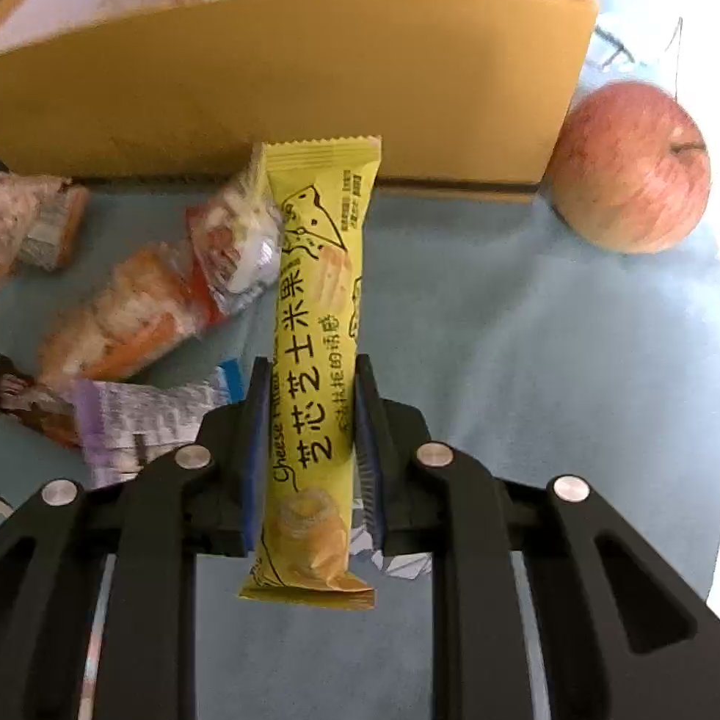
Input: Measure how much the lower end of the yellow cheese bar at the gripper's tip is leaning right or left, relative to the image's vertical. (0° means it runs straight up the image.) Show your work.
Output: Ends: lower (298, 608); upper (329, 135)
Result: left by 4 degrees
